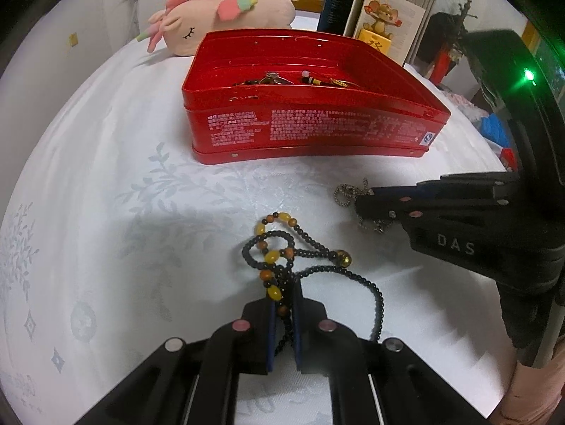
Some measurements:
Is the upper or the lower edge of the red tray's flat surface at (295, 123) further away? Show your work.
Normal (right, down, forward): x=0.20, y=0.84, z=-0.50
Result: Lower.
